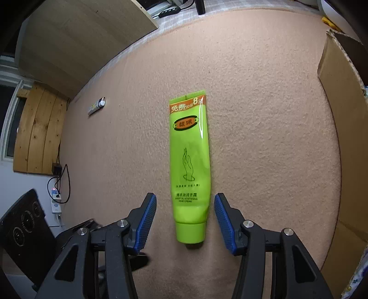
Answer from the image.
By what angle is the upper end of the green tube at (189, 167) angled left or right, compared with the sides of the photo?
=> left by 2°
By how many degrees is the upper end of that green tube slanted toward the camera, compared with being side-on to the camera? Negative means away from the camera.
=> -13
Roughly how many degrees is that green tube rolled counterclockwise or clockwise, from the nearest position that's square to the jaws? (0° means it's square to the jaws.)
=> counterclockwise by 2°
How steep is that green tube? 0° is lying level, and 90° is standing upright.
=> 5°
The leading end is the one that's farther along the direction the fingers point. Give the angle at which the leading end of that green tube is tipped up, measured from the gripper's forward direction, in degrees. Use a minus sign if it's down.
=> 62
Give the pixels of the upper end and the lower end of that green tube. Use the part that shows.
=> (186, 90) and (191, 243)
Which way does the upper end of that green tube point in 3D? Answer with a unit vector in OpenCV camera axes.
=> [-0.02, -0.96, 0.29]
